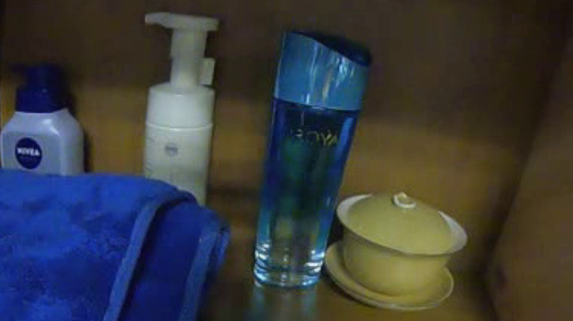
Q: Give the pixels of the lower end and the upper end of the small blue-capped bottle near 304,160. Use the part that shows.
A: 282,286 and 329,34
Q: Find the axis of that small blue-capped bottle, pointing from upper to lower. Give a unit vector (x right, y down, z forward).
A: x=-0.12, y=0.92, z=0.38
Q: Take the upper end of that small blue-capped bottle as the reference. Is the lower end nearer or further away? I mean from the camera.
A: Further away.
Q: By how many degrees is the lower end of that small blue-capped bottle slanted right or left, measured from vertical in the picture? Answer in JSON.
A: {"direction": "left", "degrees": 10}
